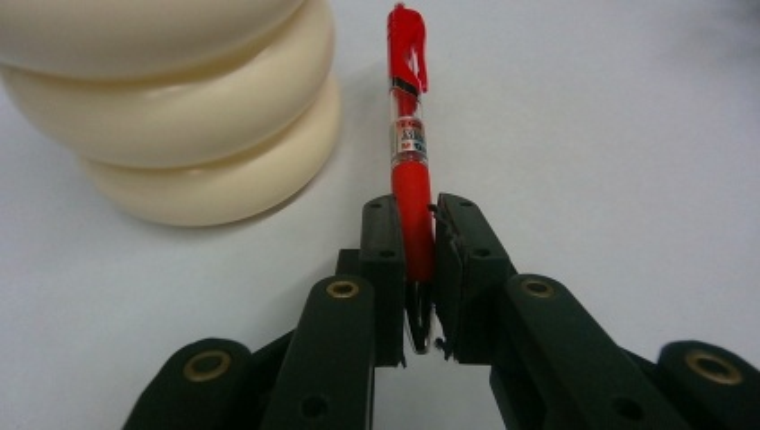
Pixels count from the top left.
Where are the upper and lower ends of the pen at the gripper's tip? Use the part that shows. <401, 4> and <425, 352>
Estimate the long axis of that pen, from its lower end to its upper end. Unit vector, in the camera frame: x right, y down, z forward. x=-0.03, y=-0.93, z=0.37
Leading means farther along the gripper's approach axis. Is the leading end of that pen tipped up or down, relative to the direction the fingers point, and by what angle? Up by 51°
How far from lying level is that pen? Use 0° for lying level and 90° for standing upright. 11°
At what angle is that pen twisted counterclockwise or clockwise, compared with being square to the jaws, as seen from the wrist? Counterclockwise by 2°
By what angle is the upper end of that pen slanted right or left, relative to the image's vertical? Left by 4°
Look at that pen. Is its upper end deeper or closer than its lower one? Deeper
